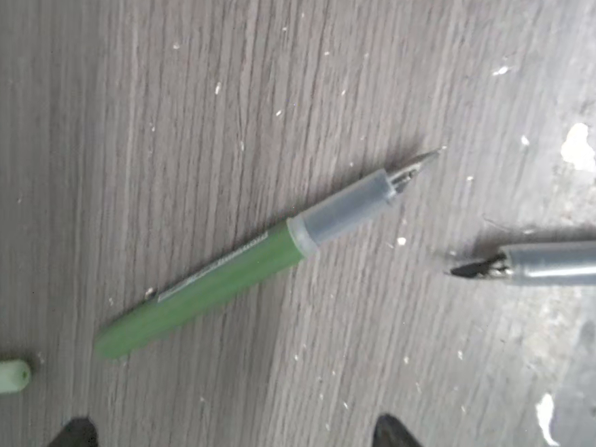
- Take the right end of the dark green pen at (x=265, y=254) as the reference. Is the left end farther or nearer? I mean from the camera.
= Farther
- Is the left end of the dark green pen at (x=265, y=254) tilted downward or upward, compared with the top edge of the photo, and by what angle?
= 29° down
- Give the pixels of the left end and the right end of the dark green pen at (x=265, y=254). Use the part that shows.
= (x=95, y=350) and (x=438, y=157)
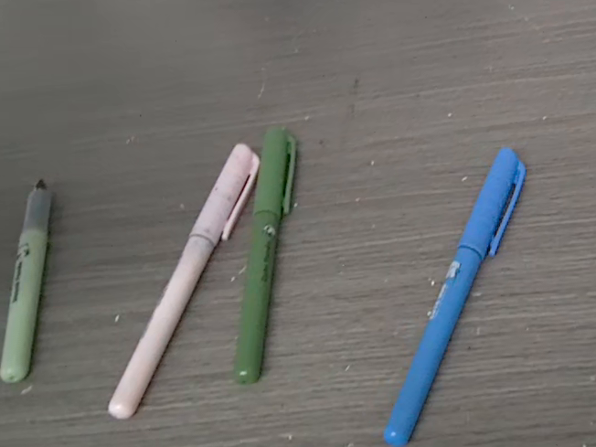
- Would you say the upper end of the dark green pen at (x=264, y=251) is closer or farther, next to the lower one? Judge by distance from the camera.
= Farther
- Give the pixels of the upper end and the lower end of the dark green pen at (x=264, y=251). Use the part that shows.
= (x=283, y=127) and (x=243, y=383)
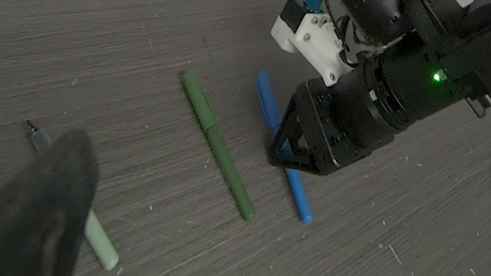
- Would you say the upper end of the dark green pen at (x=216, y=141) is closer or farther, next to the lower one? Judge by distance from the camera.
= Farther
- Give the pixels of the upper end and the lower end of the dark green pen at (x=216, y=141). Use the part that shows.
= (x=186, y=71) and (x=250, y=219)
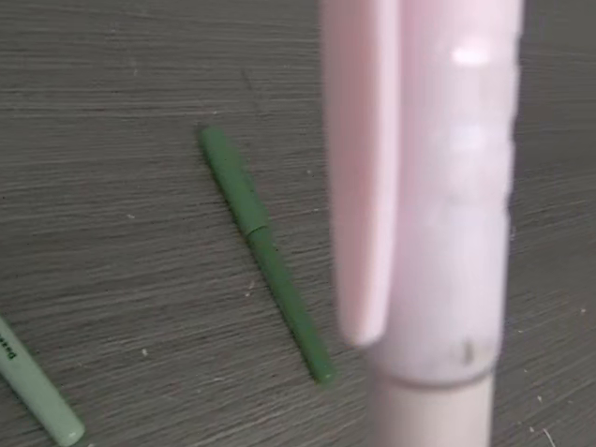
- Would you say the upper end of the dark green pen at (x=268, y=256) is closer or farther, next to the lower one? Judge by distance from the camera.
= Farther
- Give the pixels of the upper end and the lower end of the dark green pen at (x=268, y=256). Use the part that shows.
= (x=208, y=125) and (x=326, y=382)
